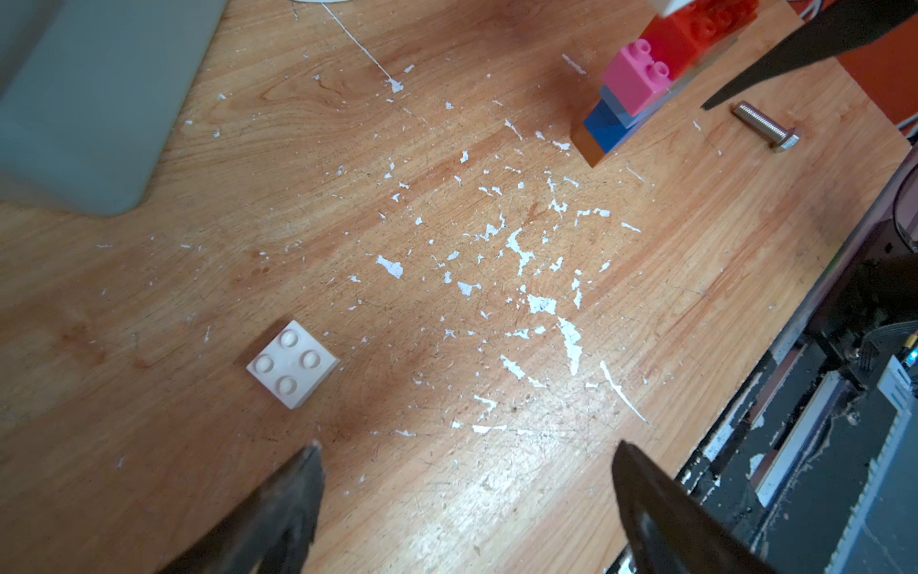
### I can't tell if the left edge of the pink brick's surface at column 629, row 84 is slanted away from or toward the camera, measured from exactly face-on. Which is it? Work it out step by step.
Normal (right, down, forward): [-0.80, 0.54, -0.28]
Result: away

